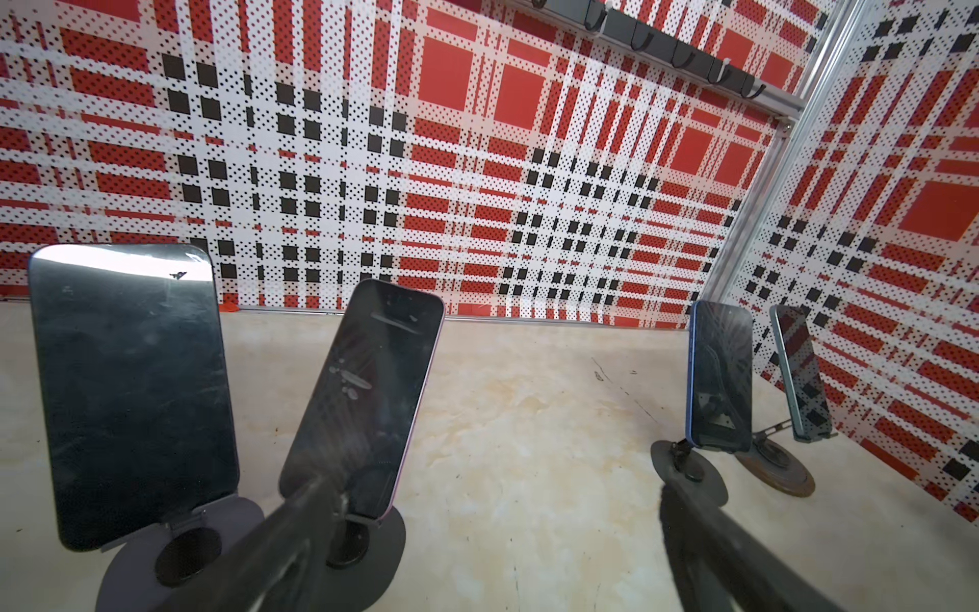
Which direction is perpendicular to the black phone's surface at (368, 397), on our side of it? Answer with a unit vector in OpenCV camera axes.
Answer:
x=0.10, y=-0.36, z=-0.93
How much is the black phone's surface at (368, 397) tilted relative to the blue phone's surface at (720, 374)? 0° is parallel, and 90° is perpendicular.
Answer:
11°
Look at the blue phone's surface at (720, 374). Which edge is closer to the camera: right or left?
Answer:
Left
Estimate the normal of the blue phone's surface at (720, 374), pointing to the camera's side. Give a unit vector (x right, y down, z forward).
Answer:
x=0.12, y=-0.17, z=-0.98
